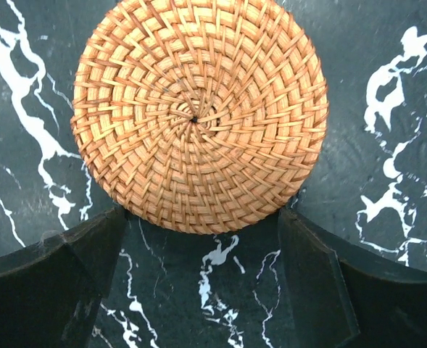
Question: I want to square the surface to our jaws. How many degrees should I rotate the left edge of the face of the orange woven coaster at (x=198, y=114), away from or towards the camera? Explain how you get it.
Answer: Normal (right, down, forward): [-0.09, 0.23, -0.97]
Line between the fingertips: [1.00, -0.01, 0.01]
Result: Turn it towards the camera by 5 degrees.

